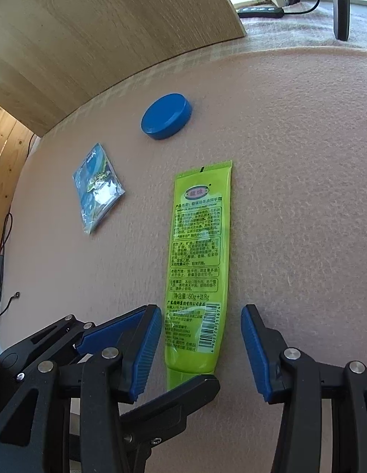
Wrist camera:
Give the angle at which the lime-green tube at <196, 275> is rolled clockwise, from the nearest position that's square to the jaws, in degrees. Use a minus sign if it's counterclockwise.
4
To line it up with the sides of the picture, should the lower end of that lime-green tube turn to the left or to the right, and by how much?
turn it 4° right
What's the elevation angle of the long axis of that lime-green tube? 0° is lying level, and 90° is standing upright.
4°
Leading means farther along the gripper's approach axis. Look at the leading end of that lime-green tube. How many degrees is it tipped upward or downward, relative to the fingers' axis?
62° up
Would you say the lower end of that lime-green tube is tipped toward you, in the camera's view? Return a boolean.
true
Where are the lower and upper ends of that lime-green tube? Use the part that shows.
<189, 391> and <205, 158>
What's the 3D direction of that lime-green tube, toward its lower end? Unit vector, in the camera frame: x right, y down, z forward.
[-0.08, 0.95, -0.29]
